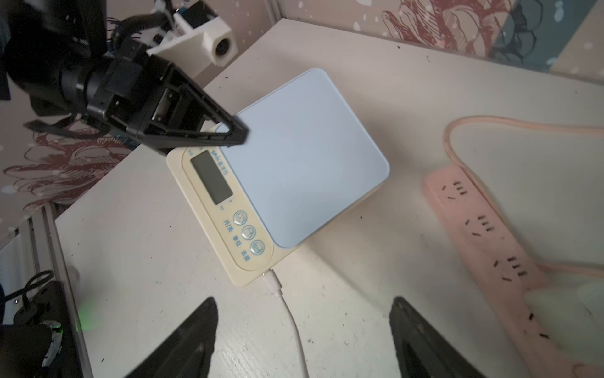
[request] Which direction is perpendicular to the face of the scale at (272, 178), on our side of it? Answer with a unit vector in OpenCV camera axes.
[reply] [0.00, -0.14, -0.99]
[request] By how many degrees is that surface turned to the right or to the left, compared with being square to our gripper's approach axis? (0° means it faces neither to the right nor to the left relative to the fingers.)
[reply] 0 deg
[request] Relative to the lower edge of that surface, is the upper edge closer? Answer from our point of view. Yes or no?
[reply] No
